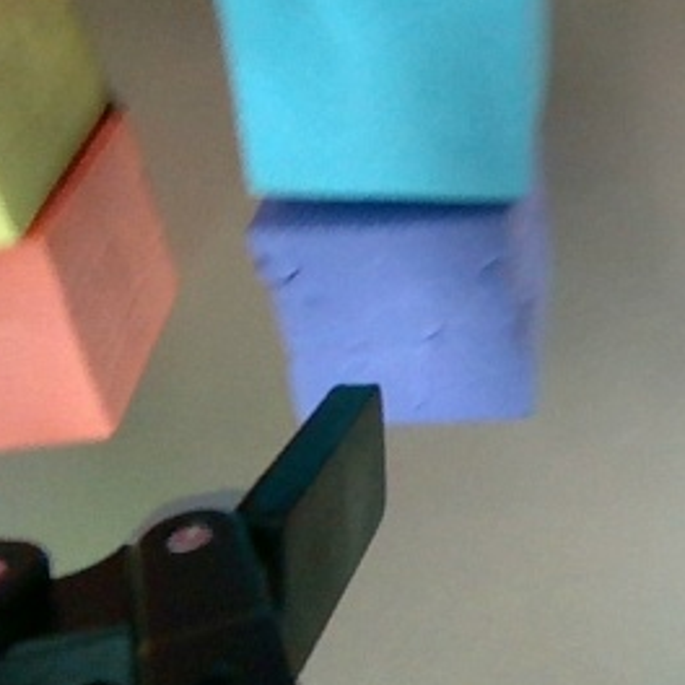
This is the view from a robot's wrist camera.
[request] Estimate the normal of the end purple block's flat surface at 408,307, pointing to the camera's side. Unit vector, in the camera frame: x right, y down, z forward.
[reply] x=-0.21, y=0.65, z=-0.73
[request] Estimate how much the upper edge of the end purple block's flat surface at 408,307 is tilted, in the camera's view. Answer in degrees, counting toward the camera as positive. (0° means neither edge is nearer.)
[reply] 40
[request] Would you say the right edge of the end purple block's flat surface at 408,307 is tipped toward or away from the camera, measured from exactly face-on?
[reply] toward the camera
